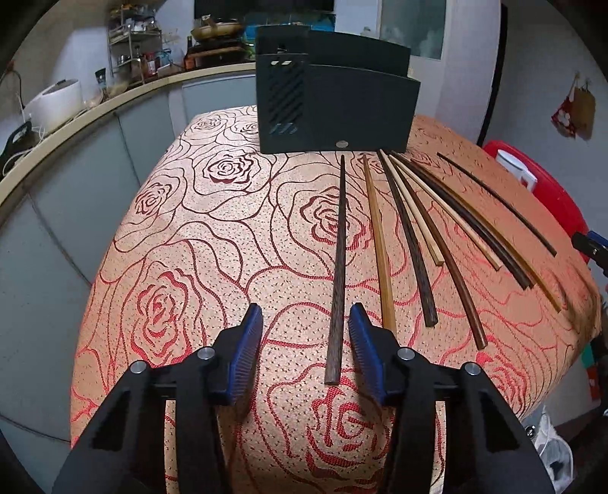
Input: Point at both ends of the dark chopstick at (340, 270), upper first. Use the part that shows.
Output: (342, 154) and (331, 384)
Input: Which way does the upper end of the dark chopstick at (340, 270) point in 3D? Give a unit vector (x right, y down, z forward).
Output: (0.14, -0.71, 0.69)
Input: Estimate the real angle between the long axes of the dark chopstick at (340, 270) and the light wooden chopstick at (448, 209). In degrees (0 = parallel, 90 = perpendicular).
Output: 26°
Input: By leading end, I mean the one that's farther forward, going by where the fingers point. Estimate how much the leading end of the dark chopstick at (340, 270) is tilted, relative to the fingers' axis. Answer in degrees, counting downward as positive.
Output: -32
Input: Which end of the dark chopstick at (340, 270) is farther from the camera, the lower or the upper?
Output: the upper end
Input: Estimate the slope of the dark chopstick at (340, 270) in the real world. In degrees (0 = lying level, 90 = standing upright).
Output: 1°
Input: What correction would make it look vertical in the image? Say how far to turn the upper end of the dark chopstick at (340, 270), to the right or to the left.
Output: turn it 3° to the left
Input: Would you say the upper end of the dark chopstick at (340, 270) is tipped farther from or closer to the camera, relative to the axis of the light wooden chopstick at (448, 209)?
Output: farther from the camera
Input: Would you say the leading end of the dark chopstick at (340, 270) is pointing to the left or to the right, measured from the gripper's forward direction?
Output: to the right
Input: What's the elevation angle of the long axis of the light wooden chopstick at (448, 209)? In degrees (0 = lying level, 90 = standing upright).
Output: 0°
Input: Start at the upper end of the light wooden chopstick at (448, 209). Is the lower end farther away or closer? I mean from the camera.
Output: closer
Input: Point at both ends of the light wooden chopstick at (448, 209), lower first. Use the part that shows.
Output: (499, 268) and (389, 156)
